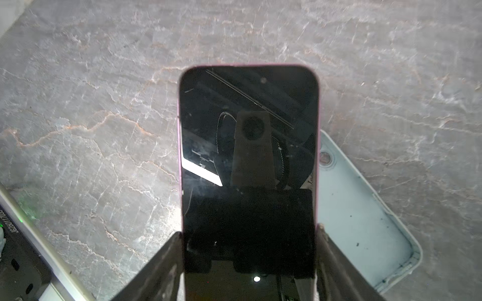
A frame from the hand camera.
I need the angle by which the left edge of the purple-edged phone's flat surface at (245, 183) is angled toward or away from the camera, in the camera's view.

2 degrees away

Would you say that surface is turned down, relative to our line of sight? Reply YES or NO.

YES

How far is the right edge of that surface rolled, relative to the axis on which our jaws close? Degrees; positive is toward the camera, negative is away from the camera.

2

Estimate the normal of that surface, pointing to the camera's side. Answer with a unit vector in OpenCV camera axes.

x=-0.06, y=0.09, z=-0.99

